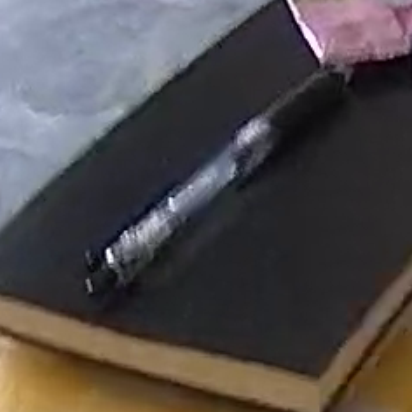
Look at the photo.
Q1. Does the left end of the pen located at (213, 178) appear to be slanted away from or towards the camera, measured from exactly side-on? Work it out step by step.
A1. Ends: left (88, 290); right (345, 72)
Axis, right to left (right, down, forward): [-0.61, 0.50, -0.62]
Result: towards the camera

